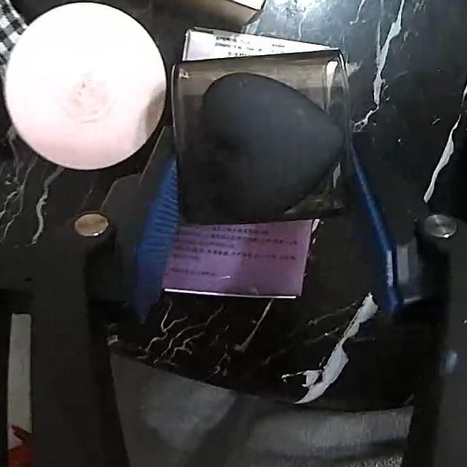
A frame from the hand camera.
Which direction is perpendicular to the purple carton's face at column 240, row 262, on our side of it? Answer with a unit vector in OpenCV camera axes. (0.13, 0.34, -0.93)
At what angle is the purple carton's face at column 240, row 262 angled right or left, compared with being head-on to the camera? 9 degrees right.
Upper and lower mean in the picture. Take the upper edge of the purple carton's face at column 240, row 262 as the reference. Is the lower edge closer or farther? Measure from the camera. Farther.
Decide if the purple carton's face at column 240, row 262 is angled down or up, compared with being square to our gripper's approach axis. Up.
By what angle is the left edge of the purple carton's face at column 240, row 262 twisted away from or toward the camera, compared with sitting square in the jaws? 10 degrees toward the camera.
